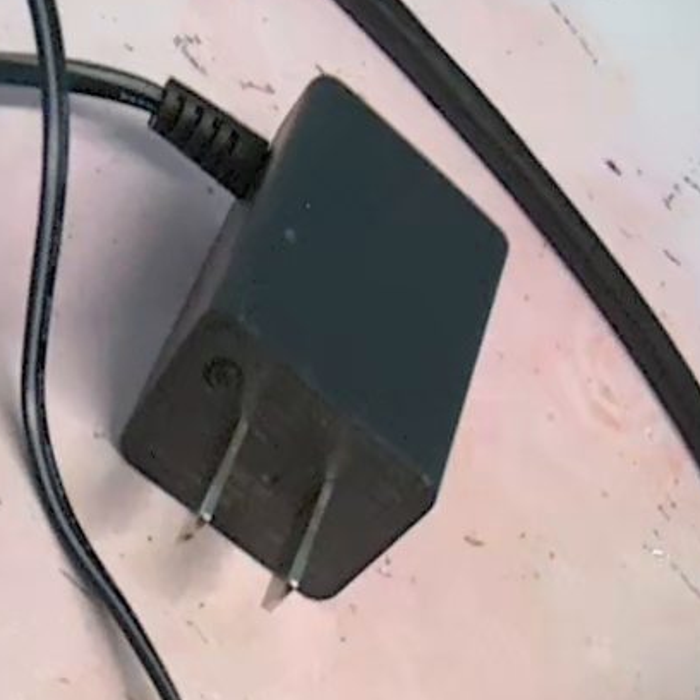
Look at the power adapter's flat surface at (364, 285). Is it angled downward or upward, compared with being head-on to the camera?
Up
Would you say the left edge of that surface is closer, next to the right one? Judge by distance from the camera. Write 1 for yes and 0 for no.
1
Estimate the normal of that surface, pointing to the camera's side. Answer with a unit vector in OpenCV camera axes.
[0.56, -0.58, -0.59]
